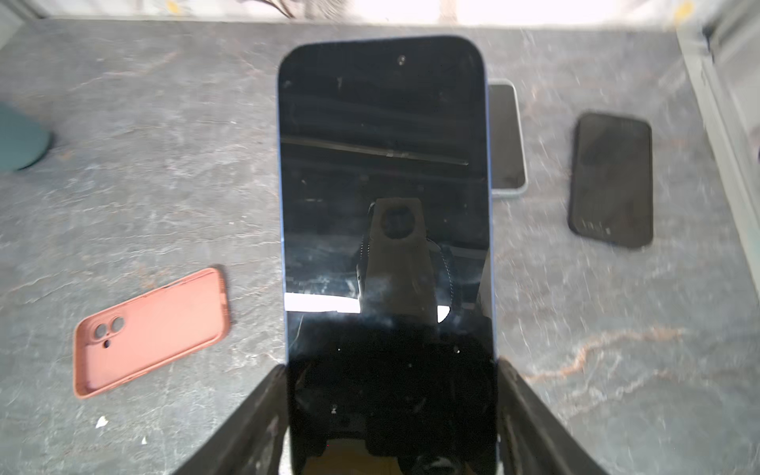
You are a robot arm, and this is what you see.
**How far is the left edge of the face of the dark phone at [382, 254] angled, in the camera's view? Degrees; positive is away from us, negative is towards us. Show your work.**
Normal (right, down, forward): x=-0.09, y=0.06, z=-0.99
Result: 5

